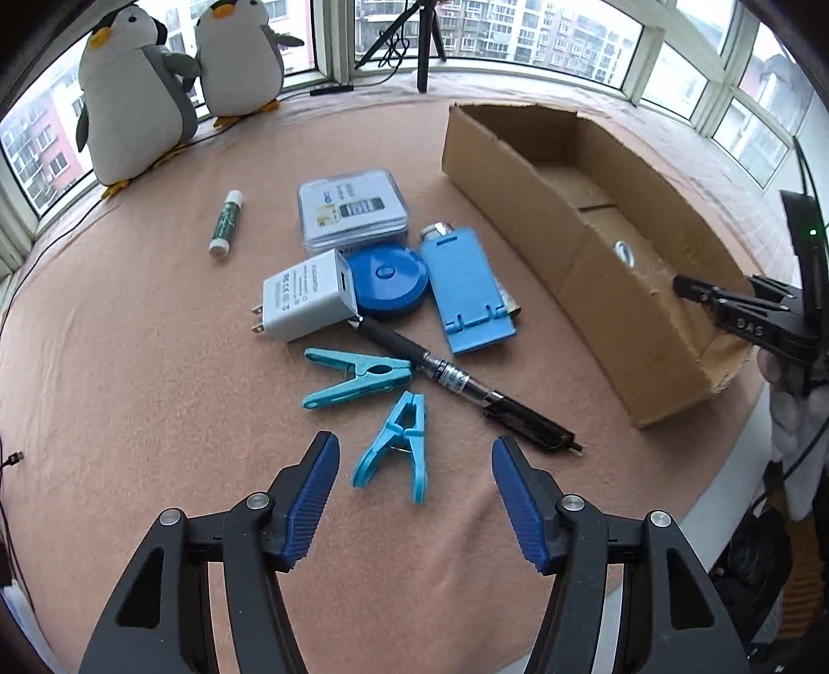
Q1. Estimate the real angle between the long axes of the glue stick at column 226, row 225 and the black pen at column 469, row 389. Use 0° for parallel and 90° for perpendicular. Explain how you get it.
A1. Ends: upper column 238, row 190; lower column 216, row 260
Axis, lower to upper (right, down, forward): x=-0.16, y=-0.87, z=0.46
Other ends: right column 578, row 456; left column 359, row 321
Other axis, left to right: x=0.84, y=0.51, z=-0.19
Result: 48 degrees

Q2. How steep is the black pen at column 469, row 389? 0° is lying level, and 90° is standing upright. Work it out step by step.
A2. Ends: left column 359, row 321; right column 578, row 456
Axis, right to left (right, down, forward): x=-0.84, y=-0.51, z=0.19
Up: x=0.05, y=-0.48, z=-0.88
Result: 2 degrees

